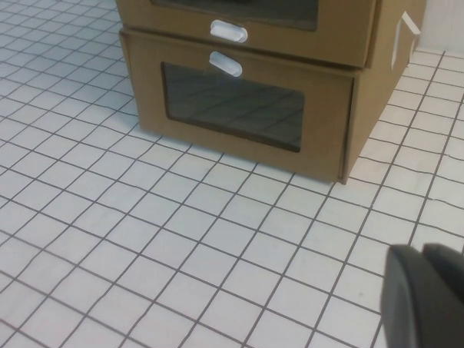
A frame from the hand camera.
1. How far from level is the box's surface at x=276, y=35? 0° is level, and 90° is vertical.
89 degrees
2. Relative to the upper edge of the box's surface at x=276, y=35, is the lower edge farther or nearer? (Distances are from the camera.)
farther
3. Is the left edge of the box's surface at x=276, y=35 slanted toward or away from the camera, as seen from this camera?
away from the camera
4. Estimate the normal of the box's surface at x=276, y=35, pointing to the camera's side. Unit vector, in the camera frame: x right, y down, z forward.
[-0.44, 0.62, -0.64]
